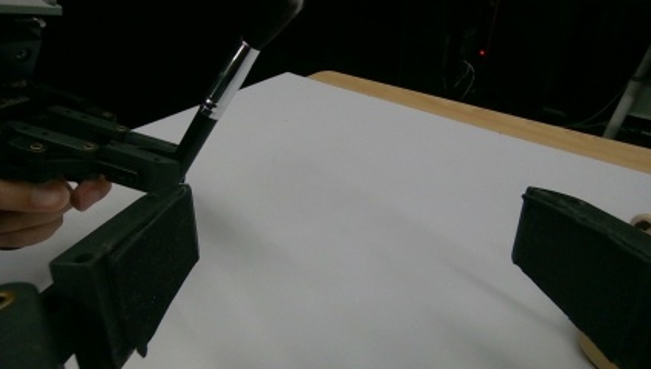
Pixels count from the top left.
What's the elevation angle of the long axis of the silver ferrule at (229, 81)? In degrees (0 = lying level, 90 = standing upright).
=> 46 degrees
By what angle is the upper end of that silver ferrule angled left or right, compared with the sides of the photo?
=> Right by 34 degrees
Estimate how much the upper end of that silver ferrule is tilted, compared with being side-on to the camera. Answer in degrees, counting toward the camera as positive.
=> 20
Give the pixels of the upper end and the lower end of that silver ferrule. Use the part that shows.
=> (253, 46) and (206, 116)
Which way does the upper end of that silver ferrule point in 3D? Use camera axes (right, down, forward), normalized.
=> (0.63, -0.67, -0.39)
